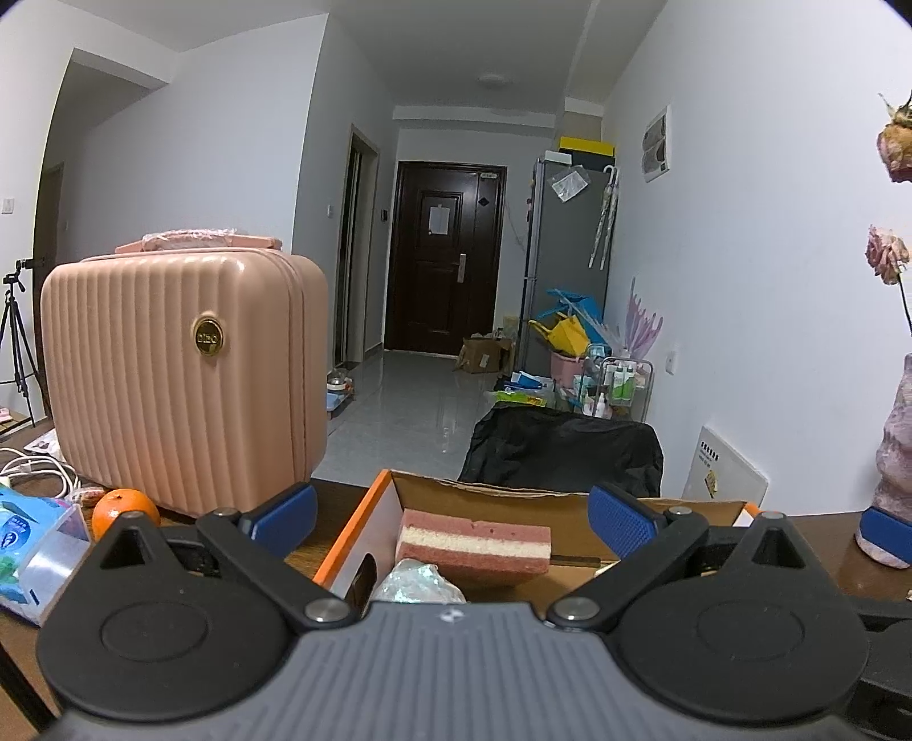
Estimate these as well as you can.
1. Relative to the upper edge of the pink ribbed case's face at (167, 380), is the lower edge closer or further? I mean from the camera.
further
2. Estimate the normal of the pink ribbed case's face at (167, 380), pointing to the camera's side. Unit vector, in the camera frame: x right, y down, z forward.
(-0.05, 0.23, -0.97)
